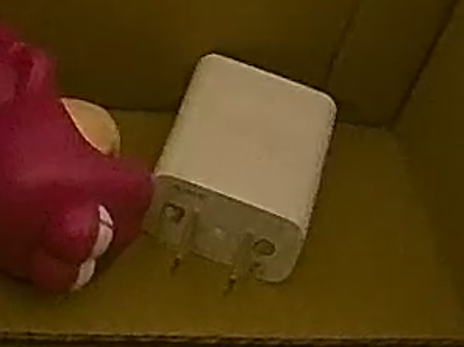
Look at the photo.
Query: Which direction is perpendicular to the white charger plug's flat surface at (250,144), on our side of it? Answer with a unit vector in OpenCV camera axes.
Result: x=0.30, y=-0.61, z=-0.74
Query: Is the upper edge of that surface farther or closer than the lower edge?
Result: Farther.
